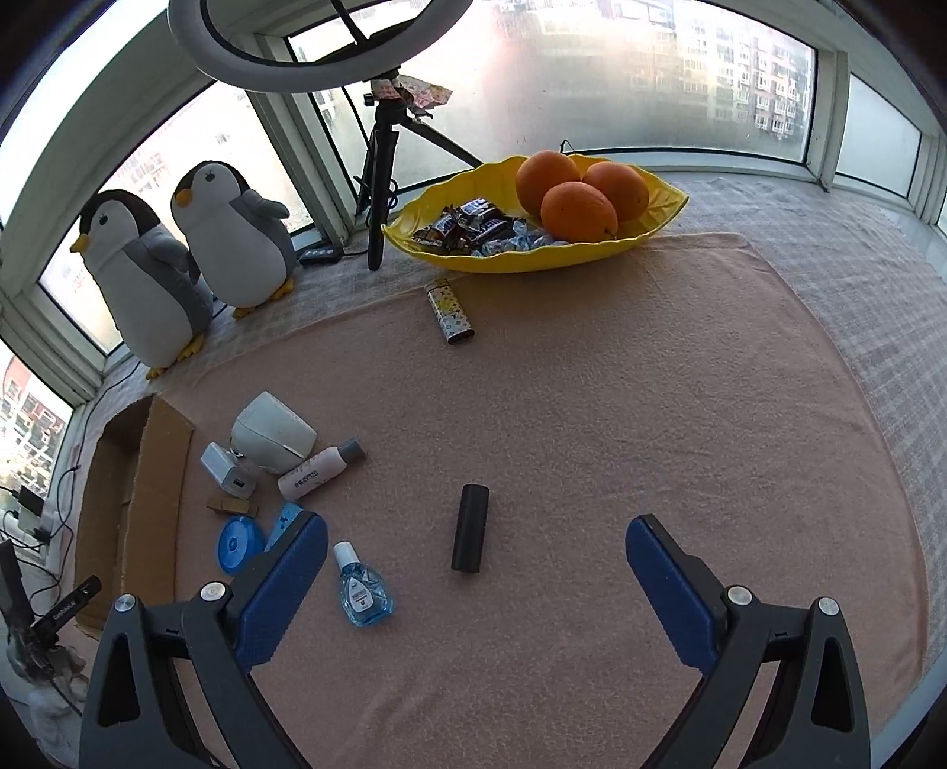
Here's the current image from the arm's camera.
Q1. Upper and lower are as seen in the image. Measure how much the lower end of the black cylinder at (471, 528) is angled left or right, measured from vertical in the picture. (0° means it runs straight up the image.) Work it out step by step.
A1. Ends: lower (465, 573); upper (476, 483)
Result: 7 degrees left.

